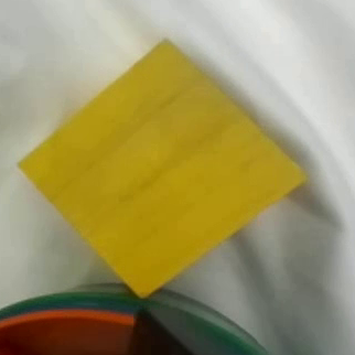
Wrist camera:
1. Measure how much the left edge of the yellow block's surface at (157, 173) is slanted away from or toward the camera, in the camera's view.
2 degrees toward the camera
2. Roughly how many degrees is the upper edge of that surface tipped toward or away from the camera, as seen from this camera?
3 degrees away from the camera
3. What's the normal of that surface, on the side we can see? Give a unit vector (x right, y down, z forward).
x=0.06, y=-0.05, z=-1.00
